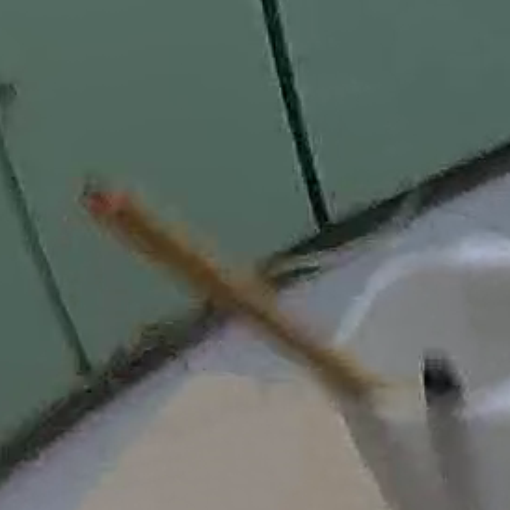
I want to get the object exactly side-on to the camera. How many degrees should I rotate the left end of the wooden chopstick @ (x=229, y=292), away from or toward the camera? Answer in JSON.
{"turn": "away", "degrees": 28}

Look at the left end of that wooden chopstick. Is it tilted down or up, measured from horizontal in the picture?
Up

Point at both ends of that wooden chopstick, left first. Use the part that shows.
(x=86, y=184) and (x=378, y=395)

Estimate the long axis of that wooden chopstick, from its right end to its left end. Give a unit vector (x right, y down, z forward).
[-0.72, -0.52, -0.46]

